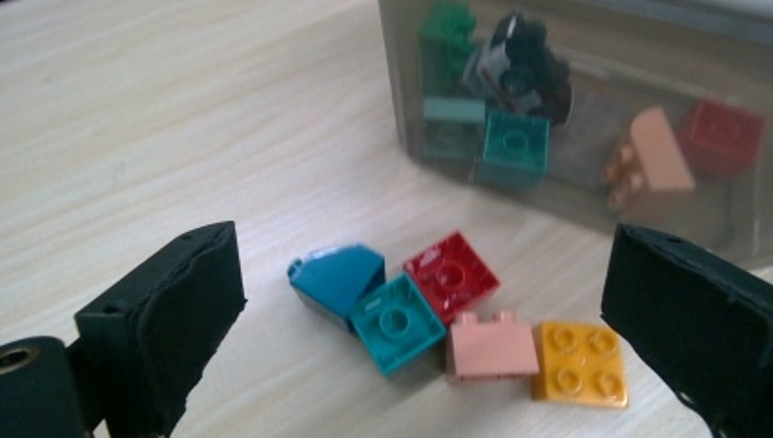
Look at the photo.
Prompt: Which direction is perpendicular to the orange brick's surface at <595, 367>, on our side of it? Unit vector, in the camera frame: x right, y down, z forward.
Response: [-0.01, -0.46, -0.89]

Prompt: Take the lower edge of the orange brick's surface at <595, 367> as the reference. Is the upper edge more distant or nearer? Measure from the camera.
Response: More distant

